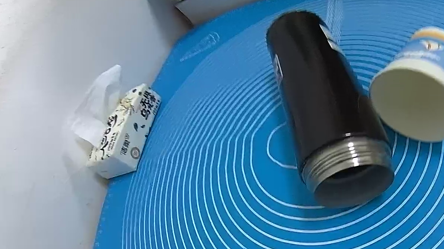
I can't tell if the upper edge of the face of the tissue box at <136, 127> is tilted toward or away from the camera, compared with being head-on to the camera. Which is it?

away from the camera

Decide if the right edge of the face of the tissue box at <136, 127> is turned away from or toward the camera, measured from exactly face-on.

away from the camera

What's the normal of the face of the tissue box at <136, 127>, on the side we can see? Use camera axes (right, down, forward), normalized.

(0.81, -0.19, -0.56)

